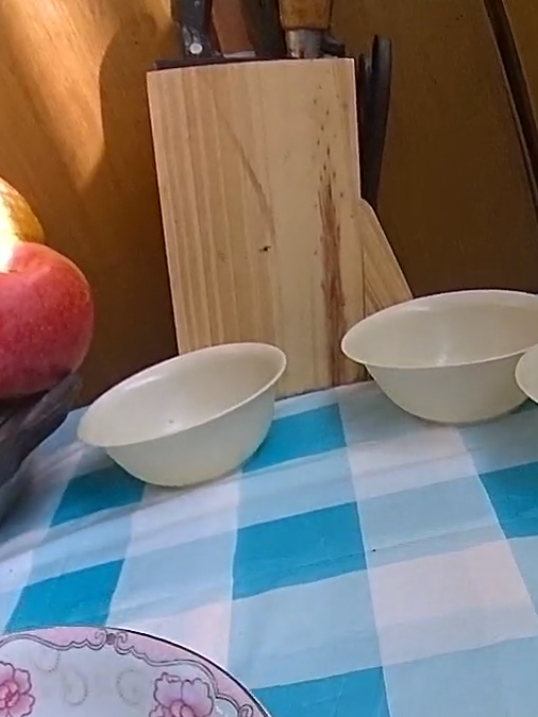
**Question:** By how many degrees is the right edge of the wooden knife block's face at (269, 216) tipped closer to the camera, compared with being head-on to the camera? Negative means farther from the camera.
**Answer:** 1

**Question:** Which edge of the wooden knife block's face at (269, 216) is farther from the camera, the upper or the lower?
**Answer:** the lower edge

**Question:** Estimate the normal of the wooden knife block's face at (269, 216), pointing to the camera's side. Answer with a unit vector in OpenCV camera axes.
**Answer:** [-0.02, 0.33, -0.94]

